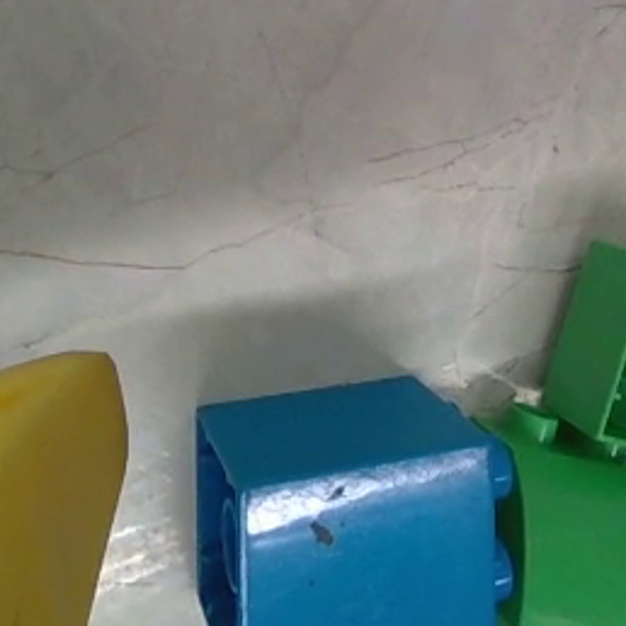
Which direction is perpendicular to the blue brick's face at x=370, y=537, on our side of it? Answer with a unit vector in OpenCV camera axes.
x=0.28, y=0.23, z=-0.93
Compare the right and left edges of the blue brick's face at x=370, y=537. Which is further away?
The right edge
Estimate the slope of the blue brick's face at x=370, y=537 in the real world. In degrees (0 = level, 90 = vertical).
1°
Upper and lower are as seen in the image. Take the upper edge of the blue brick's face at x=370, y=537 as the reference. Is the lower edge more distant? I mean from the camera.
Yes
